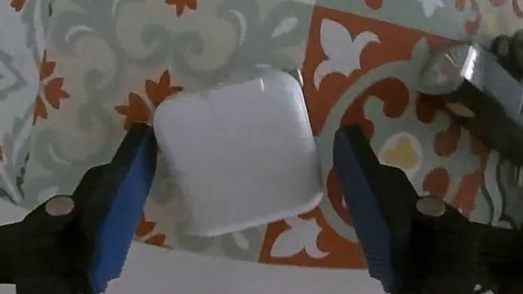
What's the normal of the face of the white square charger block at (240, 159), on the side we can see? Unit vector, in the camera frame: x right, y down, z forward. [0.11, 0.25, -0.96]
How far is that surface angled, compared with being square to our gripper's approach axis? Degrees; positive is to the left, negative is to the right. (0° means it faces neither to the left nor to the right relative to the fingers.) -3
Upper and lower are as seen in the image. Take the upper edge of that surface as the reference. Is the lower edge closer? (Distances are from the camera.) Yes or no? No
